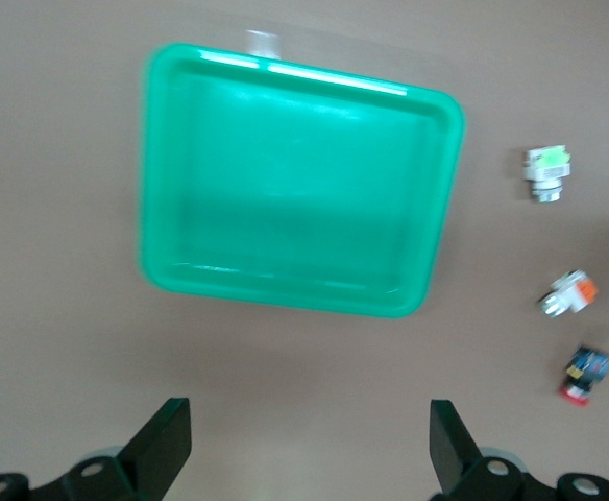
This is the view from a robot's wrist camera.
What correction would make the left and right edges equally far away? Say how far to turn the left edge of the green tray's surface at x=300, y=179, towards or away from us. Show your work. Normal (right, down, forward): x=0.00, y=0.27, z=-0.96
Result: 0°
